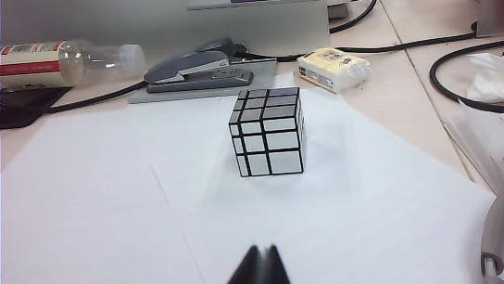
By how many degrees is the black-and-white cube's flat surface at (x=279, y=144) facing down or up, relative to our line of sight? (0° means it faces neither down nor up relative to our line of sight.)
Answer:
34 degrees down
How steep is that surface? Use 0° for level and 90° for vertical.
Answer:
89 degrees
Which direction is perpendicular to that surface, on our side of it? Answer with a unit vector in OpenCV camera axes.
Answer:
[-0.15, 0.56, -0.82]
